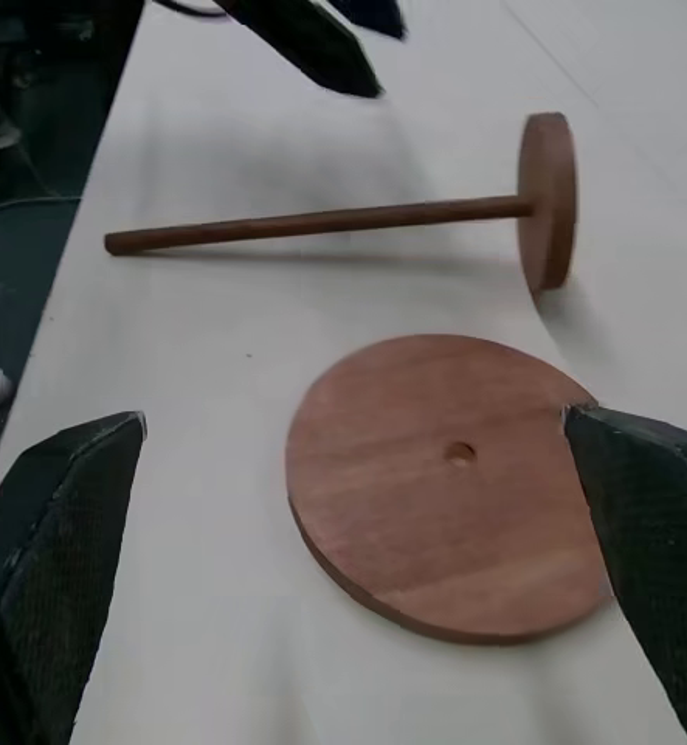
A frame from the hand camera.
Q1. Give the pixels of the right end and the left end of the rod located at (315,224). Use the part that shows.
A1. (532,205) and (105,243)

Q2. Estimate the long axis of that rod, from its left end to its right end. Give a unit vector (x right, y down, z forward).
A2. [1.00, -0.05, -0.08]

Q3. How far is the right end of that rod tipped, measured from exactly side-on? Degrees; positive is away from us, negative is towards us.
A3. -7

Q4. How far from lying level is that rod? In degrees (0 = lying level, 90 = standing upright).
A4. 8 degrees

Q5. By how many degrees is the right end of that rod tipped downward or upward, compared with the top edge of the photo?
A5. Up by 5 degrees

